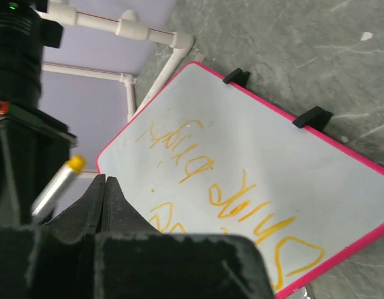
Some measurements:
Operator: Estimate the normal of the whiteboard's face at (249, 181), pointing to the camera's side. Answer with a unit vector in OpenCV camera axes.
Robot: (-0.54, -0.50, -0.68)
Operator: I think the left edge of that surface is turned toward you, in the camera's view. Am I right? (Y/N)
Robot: N
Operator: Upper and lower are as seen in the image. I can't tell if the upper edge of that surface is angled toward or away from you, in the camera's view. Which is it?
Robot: away from me
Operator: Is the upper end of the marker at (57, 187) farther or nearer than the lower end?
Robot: nearer
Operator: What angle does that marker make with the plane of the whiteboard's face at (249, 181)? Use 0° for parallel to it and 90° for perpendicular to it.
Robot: 4°
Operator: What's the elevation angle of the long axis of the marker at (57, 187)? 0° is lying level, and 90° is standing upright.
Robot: 29°
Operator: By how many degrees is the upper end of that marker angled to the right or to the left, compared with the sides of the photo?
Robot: 37° to the right
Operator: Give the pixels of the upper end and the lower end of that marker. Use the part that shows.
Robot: (81, 156) and (32, 220)
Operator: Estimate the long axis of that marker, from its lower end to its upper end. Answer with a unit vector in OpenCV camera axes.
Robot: (0.65, -0.76, -0.07)
